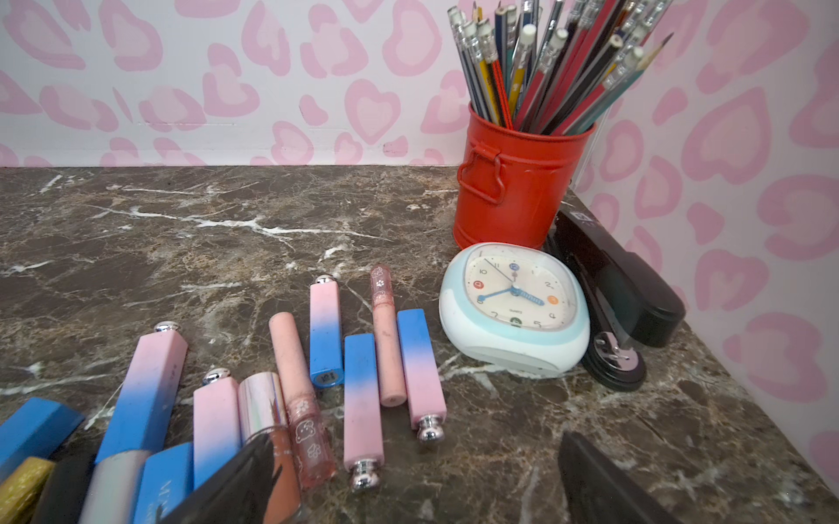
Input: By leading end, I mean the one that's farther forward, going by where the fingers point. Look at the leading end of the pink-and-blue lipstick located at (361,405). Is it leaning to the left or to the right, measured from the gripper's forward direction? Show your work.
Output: Ends: upper (360,334); lower (363,490)
Axis, lower to upper (right, down, forward): x=-0.16, y=-0.70, z=0.70
Fingers: x=0.00, y=-0.44, z=0.90
Result: Left.
